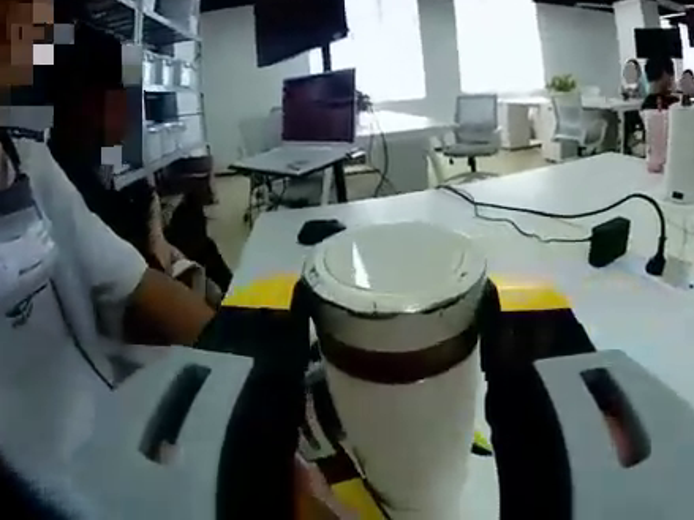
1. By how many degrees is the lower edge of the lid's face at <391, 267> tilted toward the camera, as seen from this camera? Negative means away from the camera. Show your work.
Normal (right, down, forward): (-0.10, -0.78, -0.61)
Result: 50
